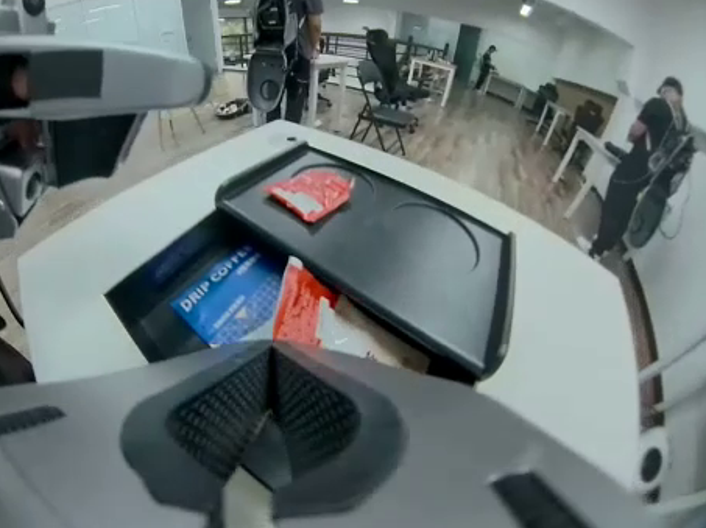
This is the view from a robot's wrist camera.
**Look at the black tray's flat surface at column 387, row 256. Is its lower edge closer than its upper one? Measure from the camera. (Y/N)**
Y

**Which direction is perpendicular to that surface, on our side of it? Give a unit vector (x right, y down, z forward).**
[0.23, -0.59, -0.78]

